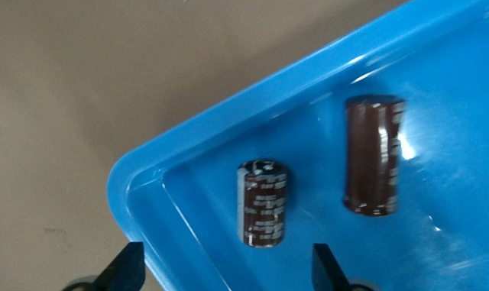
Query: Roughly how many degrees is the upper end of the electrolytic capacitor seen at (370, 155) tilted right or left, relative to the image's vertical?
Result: 0 degrees.
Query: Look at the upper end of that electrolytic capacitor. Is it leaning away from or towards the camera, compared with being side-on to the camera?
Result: Towards.
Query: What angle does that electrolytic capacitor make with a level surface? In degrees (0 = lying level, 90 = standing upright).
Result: 0 degrees.
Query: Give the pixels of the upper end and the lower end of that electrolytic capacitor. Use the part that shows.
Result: (370, 94) and (370, 215)
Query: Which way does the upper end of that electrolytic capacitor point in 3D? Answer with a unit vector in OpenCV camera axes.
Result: (-0.12, -0.95, -0.28)
